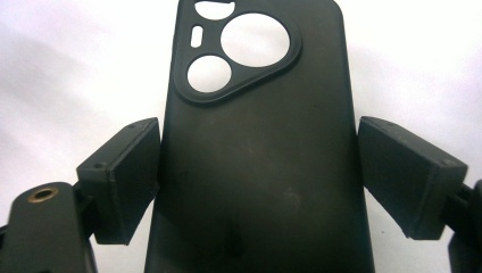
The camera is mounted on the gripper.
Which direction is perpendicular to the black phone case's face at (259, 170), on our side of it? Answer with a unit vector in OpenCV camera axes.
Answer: (-0.02, -0.25, -0.97)
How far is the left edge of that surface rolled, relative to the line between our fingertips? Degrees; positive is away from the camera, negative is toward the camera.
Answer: 2
